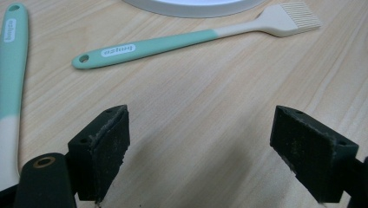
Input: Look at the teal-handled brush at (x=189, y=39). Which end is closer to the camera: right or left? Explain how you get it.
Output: Ends: right (x=321, y=12); left (x=72, y=64)
Axis, left to right (right, down, forward): [0.95, -0.26, 0.17]
Result: Left.
